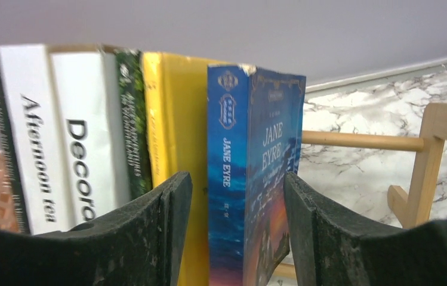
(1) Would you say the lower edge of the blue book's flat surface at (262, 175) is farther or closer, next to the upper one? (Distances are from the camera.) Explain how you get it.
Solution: Normal (right, down, forward): (0.88, 0.13, -0.45)
Result: Farther
